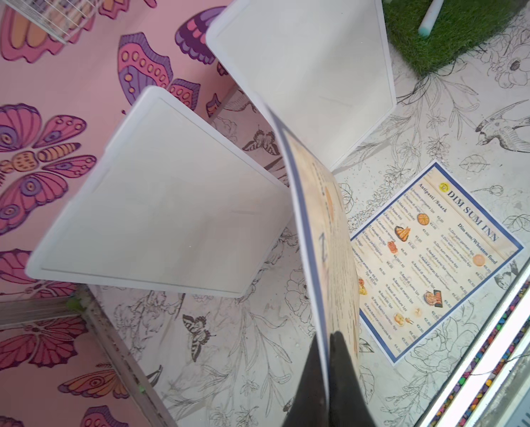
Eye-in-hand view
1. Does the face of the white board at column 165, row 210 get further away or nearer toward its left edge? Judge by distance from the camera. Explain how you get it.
Normal (right, down, forward): (0.55, 0.43, -0.71)
Result: nearer
